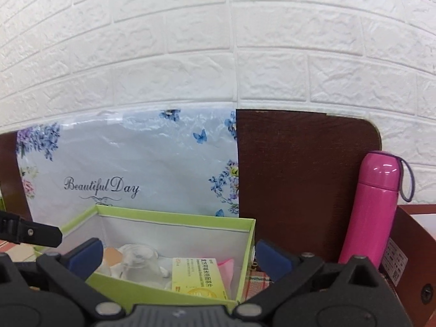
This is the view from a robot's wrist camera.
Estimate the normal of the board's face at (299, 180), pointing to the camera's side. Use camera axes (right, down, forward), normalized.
x=-0.18, y=0.18, z=-0.97
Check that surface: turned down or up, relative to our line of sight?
Down.
